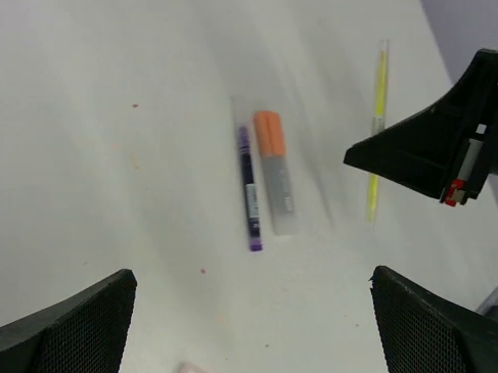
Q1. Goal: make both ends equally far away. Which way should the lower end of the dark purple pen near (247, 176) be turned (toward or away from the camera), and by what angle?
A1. turn it 21 deg away from the camera

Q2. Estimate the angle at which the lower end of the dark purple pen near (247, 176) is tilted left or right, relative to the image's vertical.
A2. 6 deg right

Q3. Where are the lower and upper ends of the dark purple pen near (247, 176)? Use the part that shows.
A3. (256, 251) and (239, 98)

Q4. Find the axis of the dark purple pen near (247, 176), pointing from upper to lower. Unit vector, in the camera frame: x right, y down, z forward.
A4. [0.10, 0.94, -0.32]

